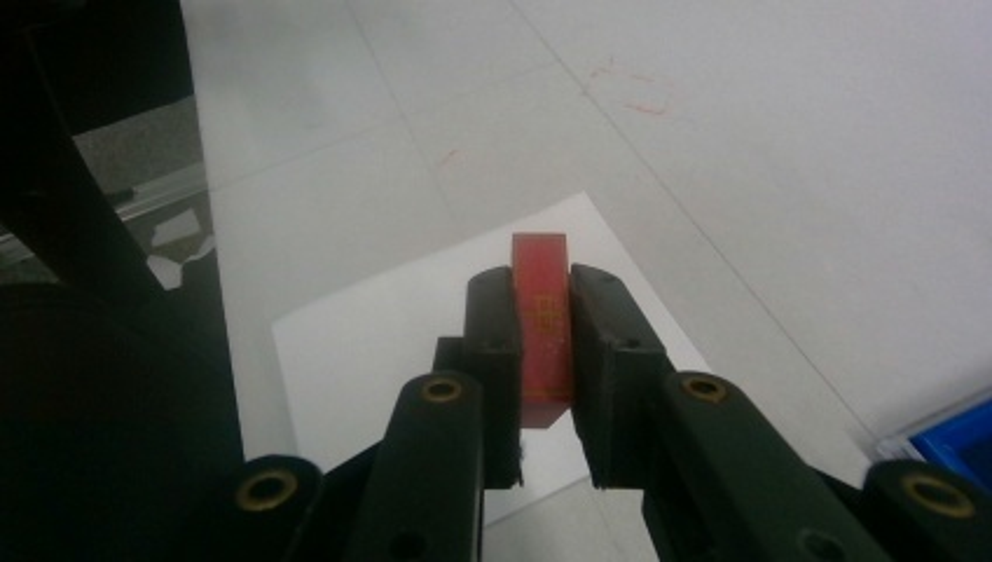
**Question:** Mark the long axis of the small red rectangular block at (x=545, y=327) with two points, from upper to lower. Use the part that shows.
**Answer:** (x=539, y=231) and (x=551, y=427)

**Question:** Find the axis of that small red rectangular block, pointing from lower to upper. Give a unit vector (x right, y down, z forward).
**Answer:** (-0.01, -0.88, 0.48)

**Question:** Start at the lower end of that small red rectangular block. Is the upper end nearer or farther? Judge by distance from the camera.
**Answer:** farther

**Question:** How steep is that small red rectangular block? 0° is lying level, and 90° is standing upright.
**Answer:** 2°

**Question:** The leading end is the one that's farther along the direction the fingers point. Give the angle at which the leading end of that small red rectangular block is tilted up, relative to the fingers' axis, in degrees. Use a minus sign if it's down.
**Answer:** 43

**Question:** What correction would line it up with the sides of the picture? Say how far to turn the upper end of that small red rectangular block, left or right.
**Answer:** turn it right by 4°

